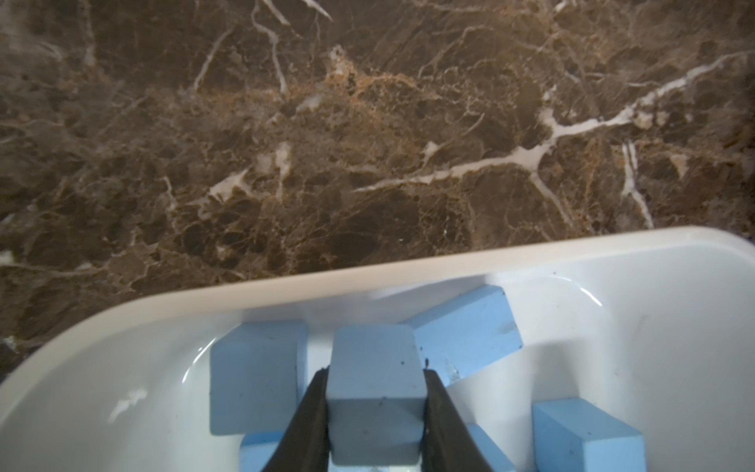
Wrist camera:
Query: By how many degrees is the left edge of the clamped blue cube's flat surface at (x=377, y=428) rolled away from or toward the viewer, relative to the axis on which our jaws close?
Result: toward by 1 deg
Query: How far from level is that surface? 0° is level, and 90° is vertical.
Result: 19 deg
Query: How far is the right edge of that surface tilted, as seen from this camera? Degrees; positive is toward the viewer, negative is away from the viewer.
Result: -2
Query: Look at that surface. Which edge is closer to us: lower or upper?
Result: upper
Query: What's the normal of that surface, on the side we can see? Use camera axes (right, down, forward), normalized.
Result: (0.03, 0.22, -0.98)
